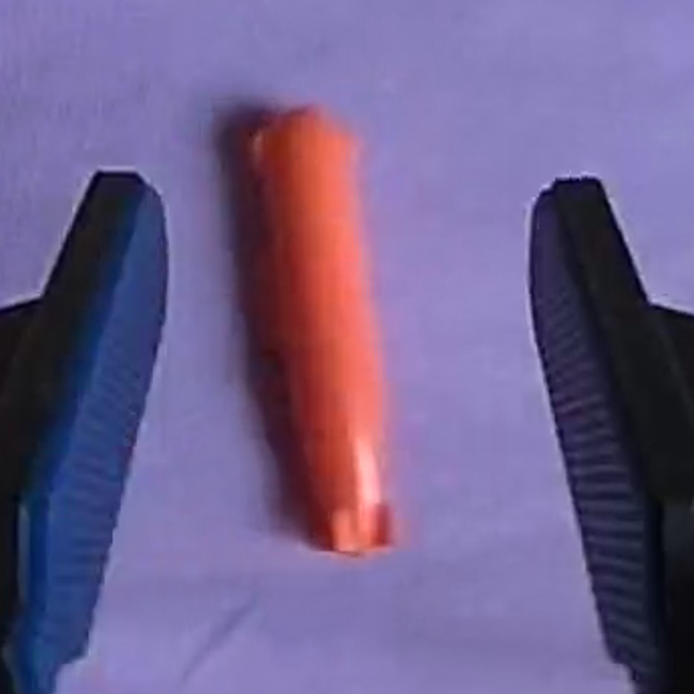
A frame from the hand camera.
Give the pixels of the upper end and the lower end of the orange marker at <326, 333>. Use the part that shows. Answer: <300, 108> and <355, 555>
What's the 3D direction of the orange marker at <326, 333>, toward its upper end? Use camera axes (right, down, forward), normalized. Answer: (-0.12, -0.99, 0.08)
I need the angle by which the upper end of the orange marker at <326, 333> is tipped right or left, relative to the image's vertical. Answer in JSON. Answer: {"direction": "left", "degrees": 7}
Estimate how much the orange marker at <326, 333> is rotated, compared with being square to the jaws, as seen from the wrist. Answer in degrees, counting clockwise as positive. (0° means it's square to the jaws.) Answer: -10
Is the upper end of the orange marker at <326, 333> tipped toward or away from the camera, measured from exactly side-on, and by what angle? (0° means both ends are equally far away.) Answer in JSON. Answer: {"direction": "away", "degrees": 6}
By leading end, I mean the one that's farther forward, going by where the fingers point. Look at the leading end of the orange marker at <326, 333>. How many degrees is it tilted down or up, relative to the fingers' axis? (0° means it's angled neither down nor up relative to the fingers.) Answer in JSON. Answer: {"direction": "up", "degrees": 49}
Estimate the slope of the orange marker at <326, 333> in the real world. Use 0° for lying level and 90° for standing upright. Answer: 1°
